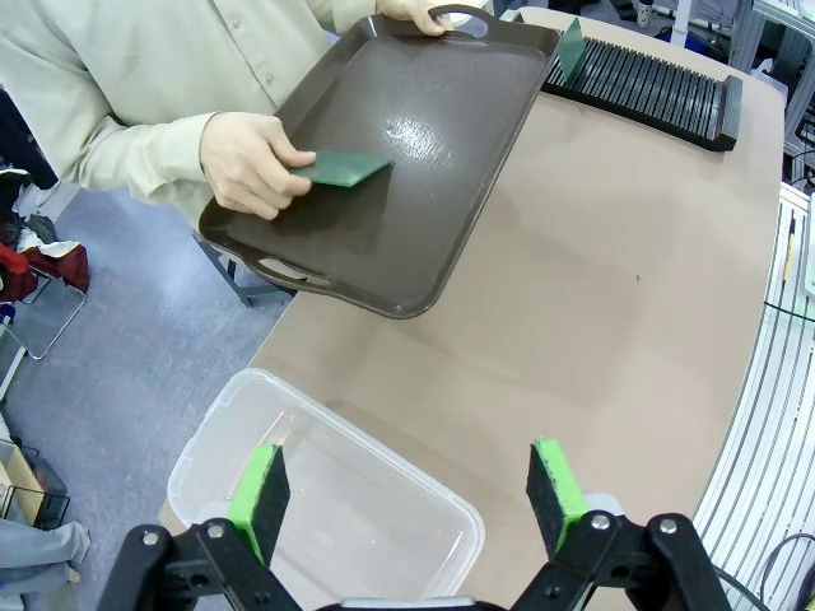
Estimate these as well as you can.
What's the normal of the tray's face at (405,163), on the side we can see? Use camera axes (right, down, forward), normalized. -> (-0.25, -0.36, -0.90)
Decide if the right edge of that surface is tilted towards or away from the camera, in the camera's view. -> towards the camera
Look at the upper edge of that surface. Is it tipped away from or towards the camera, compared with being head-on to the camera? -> away from the camera
